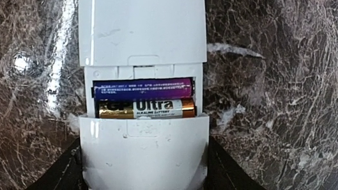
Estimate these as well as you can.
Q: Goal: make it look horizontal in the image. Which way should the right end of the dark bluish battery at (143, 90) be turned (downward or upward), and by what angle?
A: turn it down by 3 degrees
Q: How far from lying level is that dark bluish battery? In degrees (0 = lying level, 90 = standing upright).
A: 1 degree
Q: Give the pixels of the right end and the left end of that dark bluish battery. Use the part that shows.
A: (192, 86) and (93, 92)
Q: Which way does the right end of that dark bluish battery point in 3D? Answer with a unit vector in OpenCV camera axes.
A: x=0.99, y=-0.07, z=0.13
